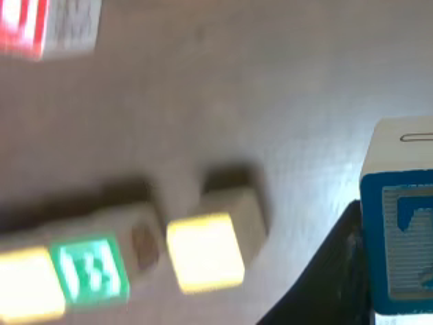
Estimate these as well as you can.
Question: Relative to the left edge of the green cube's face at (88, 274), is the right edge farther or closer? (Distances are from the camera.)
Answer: Closer.

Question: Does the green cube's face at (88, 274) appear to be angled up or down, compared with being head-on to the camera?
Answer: Down.

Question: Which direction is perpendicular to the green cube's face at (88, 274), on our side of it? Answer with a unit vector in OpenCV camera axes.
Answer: (-0.40, 0.32, -0.86)

